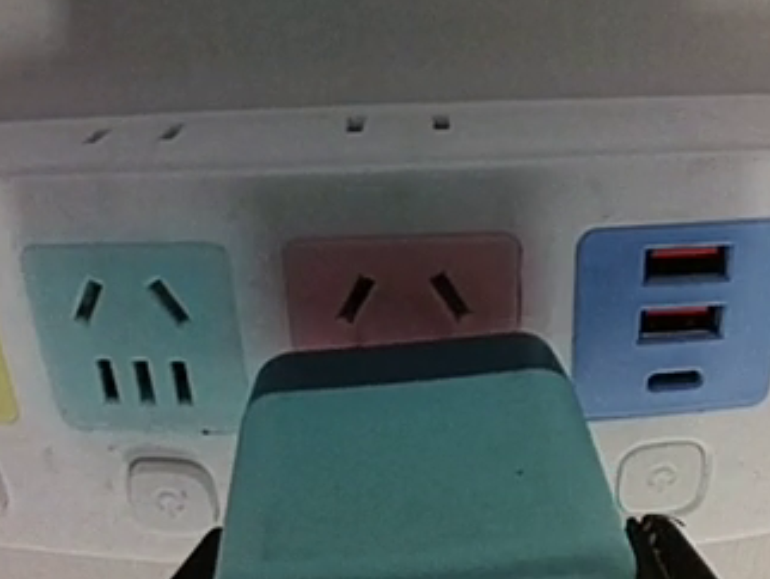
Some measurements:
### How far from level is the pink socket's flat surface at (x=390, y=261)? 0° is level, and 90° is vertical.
3 degrees

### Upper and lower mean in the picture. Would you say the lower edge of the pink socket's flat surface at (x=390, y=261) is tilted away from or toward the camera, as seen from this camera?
away from the camera

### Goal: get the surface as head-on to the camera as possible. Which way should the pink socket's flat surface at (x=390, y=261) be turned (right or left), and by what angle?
turn it 3 degrees right

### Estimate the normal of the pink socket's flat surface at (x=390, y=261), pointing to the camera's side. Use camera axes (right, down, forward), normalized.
(-0.06, 0.40, -0.92)

